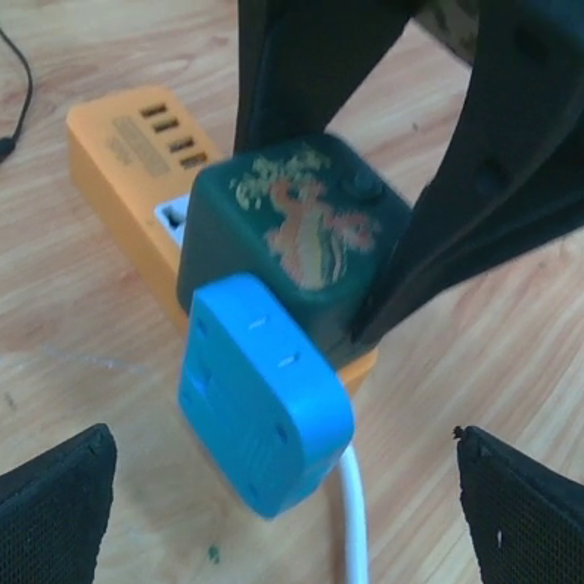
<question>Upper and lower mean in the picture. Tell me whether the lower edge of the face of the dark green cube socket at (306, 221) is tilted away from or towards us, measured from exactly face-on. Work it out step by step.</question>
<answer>Normal (right, down, forward): x=0.22, y=-0.59, z=-0.78
Result: towards</answer>
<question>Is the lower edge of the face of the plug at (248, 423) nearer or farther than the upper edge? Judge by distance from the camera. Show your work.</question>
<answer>Normal (right, down, forward): x=-0.75, y=0.32, z=-0.58
Result: farther</answer>
